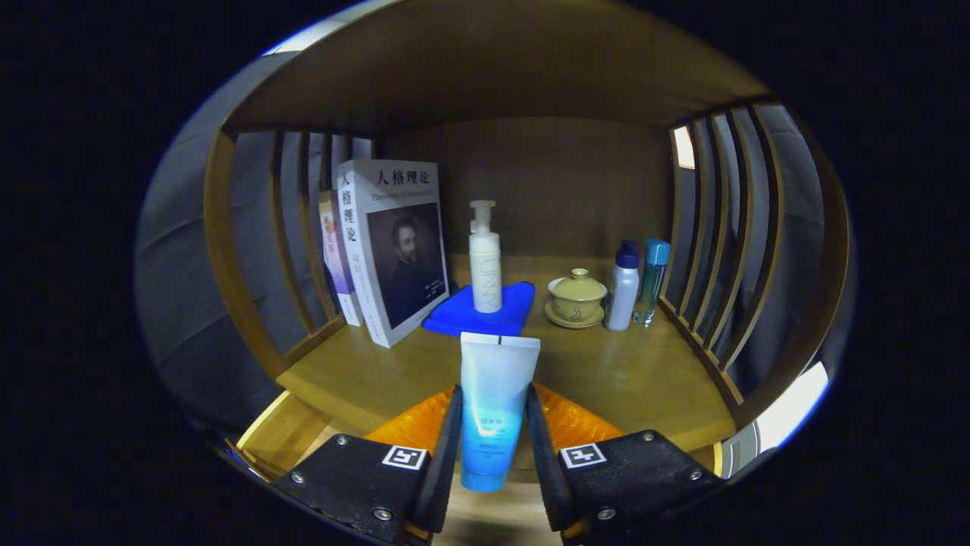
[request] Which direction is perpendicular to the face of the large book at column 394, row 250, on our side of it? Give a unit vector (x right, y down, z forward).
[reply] x=0.91, y=0.08, z=-0.41
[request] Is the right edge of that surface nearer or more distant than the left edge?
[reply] More distant
